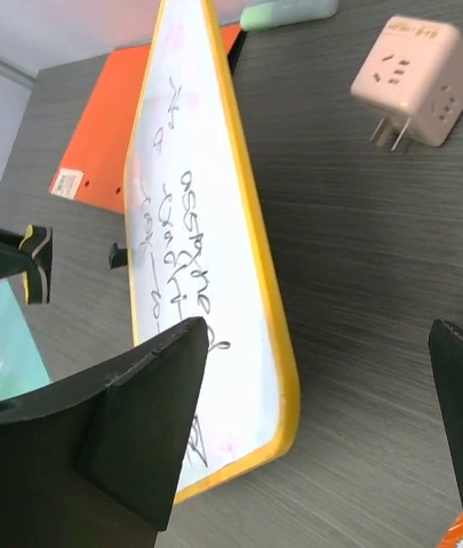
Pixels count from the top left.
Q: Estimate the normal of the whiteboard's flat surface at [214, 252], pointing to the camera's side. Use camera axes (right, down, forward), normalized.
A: (-0.94, -0.02, -0.35)
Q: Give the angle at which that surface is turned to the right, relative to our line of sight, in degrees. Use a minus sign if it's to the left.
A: -72
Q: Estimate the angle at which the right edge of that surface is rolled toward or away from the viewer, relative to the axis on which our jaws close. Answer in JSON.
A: {"direction": "toward", "degrees": 58}
